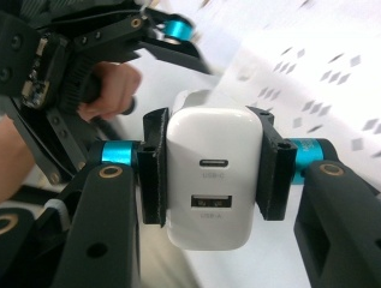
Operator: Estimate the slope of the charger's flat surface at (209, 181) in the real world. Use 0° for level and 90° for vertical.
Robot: 57 degrees.
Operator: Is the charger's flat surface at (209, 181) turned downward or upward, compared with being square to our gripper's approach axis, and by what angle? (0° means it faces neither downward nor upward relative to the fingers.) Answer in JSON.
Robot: {"direction": "down", "degrees": 1}
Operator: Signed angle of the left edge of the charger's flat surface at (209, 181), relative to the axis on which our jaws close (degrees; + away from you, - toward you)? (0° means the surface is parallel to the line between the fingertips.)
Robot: 1
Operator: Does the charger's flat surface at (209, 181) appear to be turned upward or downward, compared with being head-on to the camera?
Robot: Down.
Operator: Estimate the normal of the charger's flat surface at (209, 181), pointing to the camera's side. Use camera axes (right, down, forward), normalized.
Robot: [0.00, 0.32, -0.95]
